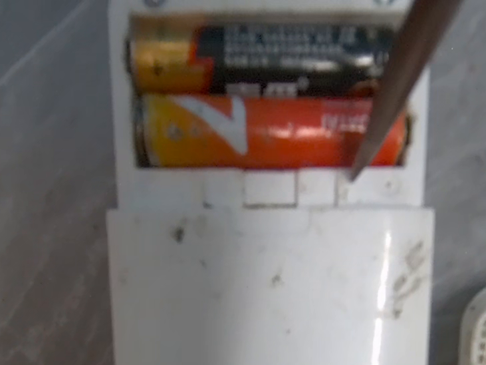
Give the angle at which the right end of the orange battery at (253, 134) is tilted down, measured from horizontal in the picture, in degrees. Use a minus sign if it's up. 1
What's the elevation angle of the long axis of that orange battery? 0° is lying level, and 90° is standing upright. 20 degrees
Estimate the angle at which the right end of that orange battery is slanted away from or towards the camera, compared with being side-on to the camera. 2 degrees towards
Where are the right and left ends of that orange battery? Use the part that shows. (368, 135) and (137, 132)
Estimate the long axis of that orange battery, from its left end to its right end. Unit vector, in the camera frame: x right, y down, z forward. [1.00, -0.01, -0.06]
